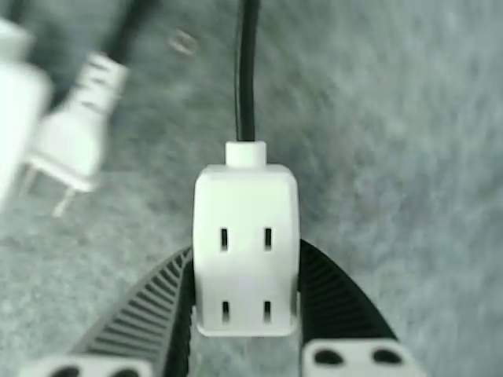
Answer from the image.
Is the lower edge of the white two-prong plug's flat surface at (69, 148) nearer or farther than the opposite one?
Farther

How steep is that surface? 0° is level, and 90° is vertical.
2 degrees

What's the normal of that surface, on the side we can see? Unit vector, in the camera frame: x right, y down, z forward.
x=0.02, y=0.40, z=-0.92

